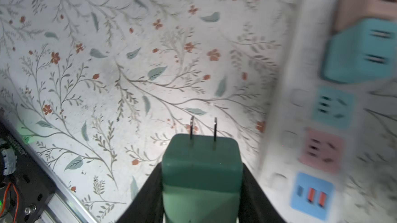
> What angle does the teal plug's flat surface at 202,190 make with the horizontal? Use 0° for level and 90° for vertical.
15 degrees
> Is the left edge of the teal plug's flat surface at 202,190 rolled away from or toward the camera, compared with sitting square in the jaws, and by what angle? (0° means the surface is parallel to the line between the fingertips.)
4 degrees away
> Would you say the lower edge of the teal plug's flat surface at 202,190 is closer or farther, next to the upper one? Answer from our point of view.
farther
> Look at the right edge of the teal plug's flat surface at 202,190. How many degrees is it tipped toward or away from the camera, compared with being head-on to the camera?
5 degrees toward
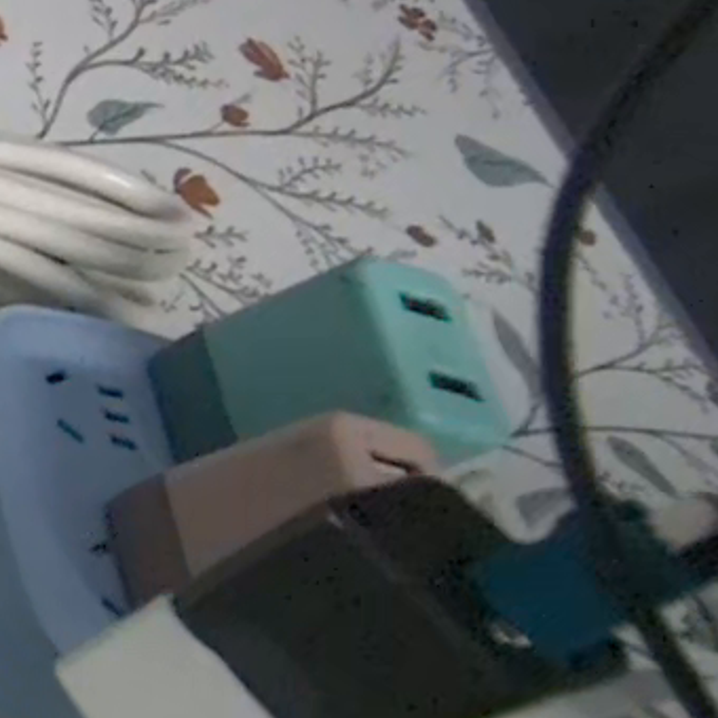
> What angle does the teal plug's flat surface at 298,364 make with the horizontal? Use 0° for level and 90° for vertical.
89 degrees
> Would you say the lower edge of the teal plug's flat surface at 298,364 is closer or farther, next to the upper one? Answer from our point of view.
closer
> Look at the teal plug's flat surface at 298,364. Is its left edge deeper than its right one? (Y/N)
Y
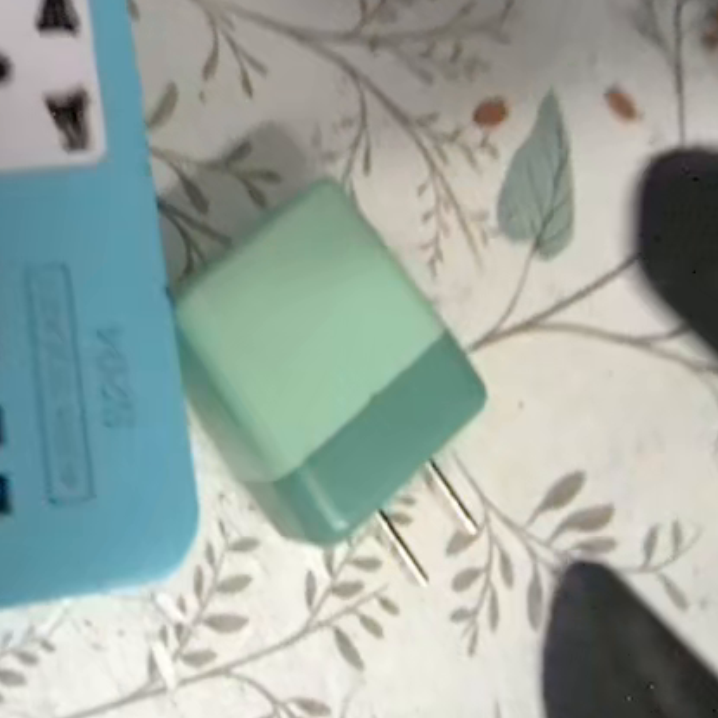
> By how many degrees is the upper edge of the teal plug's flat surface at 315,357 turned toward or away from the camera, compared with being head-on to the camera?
6 degrees away
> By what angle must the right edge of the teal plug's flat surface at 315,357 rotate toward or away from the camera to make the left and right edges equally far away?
turn it 21 degrees toward the camera
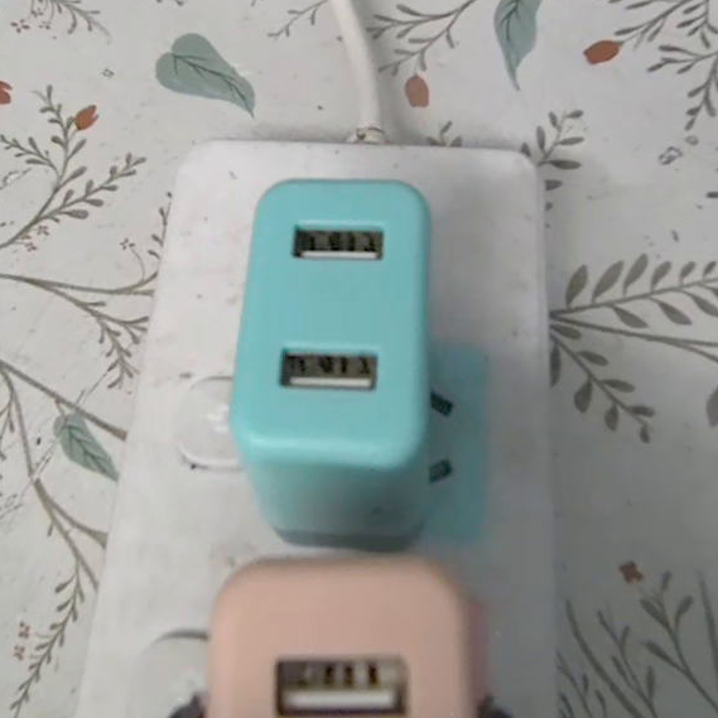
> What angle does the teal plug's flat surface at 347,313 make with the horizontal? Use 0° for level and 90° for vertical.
2 degrees
